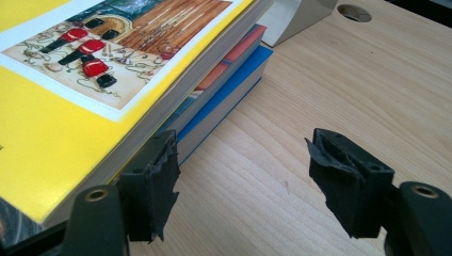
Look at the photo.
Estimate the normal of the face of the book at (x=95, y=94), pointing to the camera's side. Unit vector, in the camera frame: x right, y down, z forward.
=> (0.04, -0.60, -0.80)
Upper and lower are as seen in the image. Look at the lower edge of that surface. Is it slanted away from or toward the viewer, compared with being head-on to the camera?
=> Toward
